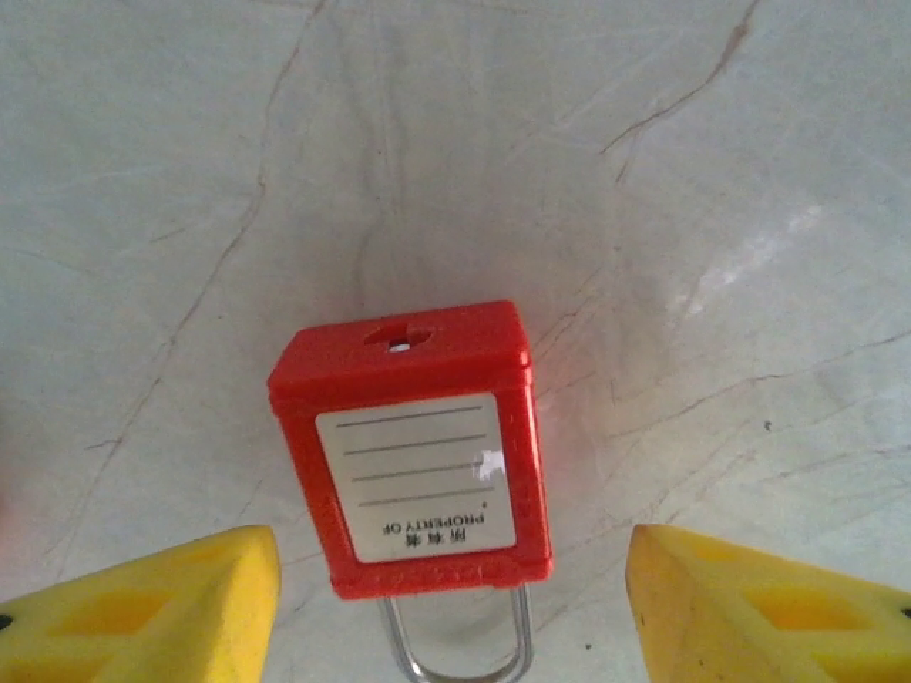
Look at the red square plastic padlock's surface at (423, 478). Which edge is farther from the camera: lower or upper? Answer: the lower edge
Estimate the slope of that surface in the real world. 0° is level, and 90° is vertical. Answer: 1°
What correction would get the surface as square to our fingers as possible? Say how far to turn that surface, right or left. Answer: turn it right by 1°
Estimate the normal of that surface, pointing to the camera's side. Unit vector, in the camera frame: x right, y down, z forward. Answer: (-0.01, 0.41, -0.91)
